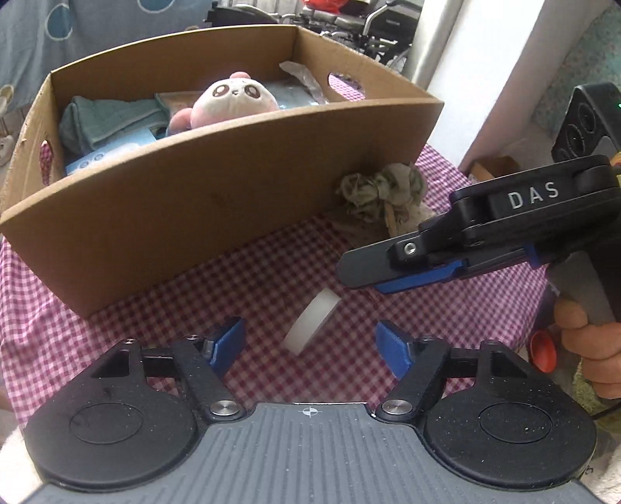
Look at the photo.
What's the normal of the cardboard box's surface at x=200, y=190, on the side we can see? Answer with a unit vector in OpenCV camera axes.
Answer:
x=0.57, y=0.72, z=-0.40
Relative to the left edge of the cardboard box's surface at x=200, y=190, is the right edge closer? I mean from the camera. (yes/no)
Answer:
no
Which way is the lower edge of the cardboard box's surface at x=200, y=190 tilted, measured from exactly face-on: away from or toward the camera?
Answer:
away from the camera
